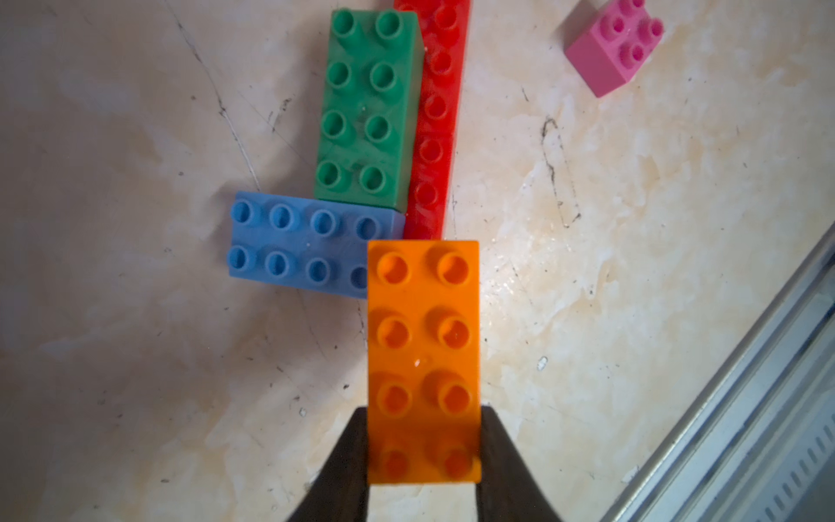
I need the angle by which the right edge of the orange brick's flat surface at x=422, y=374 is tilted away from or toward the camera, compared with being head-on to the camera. toward by 1 deg
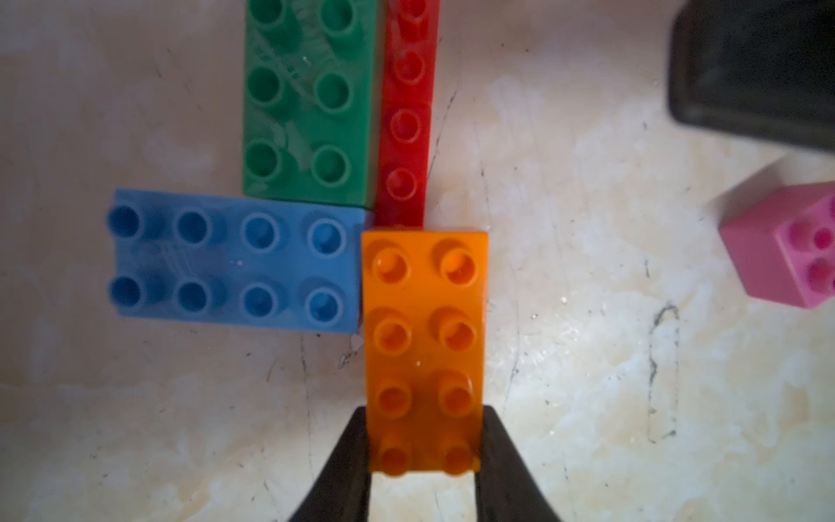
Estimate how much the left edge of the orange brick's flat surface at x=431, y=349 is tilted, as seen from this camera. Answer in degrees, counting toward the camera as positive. 3
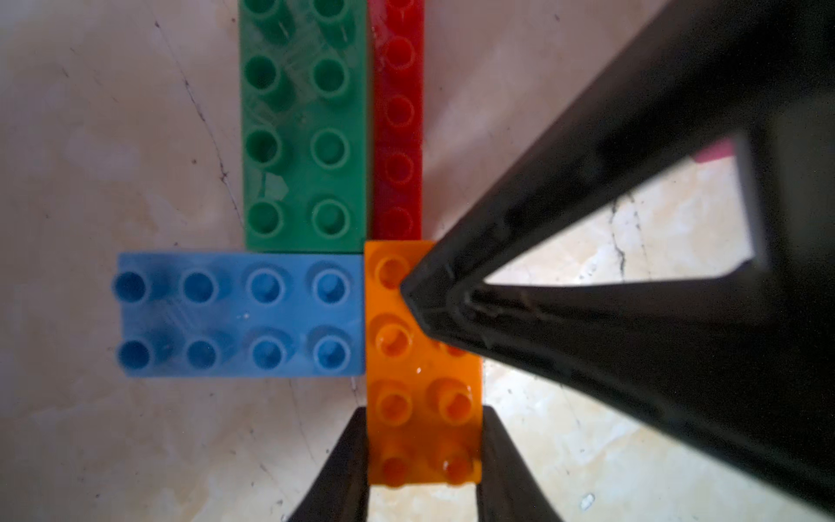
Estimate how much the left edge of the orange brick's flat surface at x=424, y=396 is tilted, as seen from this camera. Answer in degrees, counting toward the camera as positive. 5
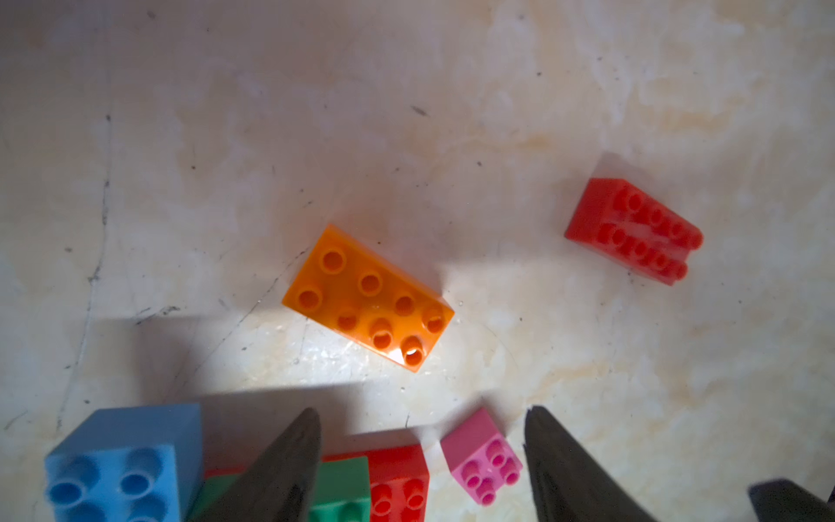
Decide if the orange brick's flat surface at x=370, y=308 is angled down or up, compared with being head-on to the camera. down
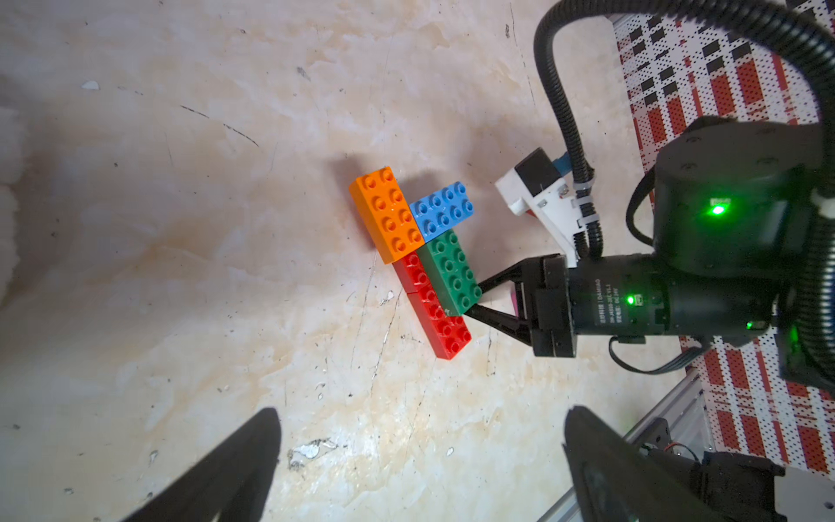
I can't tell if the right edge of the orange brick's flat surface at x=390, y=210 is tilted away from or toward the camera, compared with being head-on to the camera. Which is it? away
